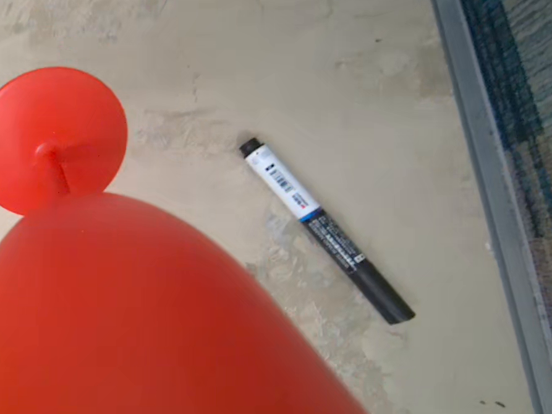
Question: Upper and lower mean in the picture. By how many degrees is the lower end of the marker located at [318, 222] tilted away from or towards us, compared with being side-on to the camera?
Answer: 4 degrees away.

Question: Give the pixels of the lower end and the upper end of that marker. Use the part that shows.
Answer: [404, 321] and [246, 141]

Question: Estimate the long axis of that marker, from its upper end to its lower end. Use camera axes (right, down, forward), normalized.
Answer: x=0.59, y=0.81, z=0.00

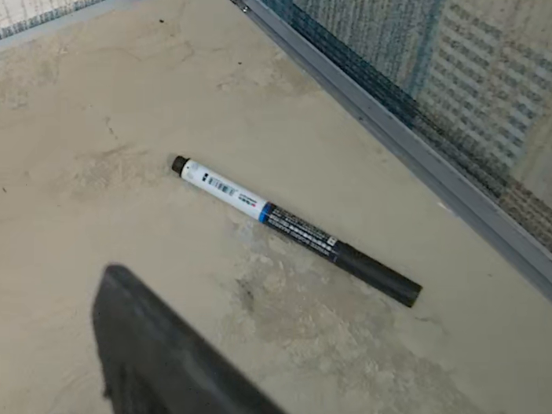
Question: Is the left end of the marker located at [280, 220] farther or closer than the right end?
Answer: Farther.

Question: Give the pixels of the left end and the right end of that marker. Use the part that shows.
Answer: [173, 161] and [417, 296]

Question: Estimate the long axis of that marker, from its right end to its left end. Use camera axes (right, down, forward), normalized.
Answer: x=-0.88, y=-0.46, z=0.15

